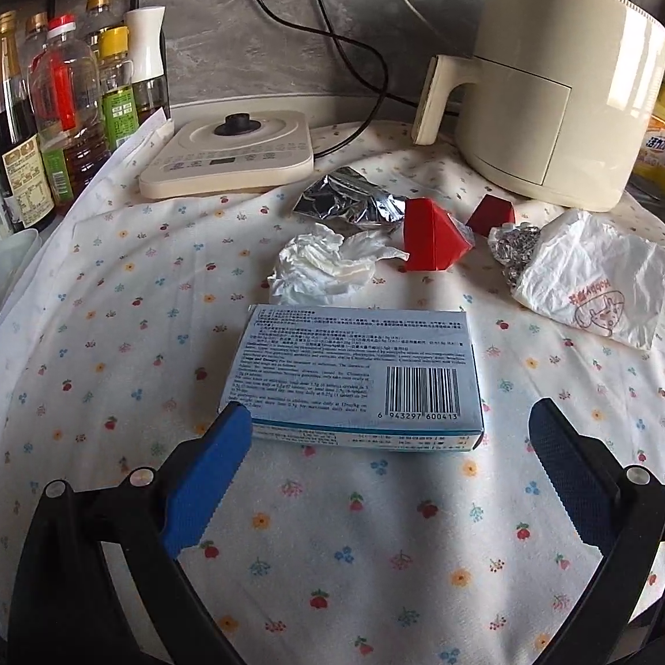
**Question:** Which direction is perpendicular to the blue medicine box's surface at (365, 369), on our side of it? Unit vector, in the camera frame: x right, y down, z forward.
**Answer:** [-0.09, -0.64, -0.77]

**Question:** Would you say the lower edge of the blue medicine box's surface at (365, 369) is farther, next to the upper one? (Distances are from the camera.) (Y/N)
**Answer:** N

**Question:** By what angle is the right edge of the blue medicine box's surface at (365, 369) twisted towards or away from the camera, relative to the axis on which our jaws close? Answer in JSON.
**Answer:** {"direction": "away", "degrees": 1}

